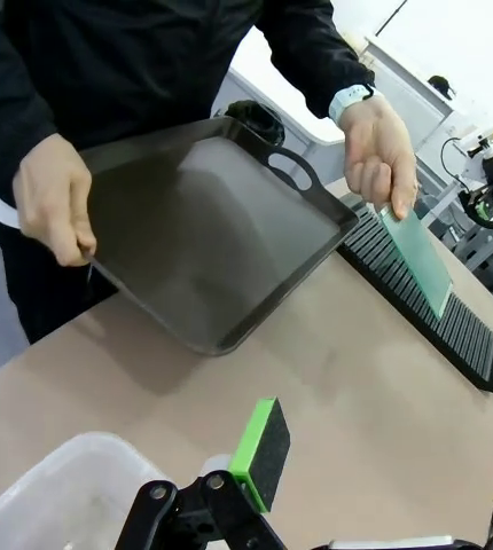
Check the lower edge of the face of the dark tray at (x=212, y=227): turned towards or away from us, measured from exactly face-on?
Towards
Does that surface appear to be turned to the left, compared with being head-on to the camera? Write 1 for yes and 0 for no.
0
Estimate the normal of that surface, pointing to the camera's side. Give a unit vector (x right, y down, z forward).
(0.44, -0.61, -0.66)
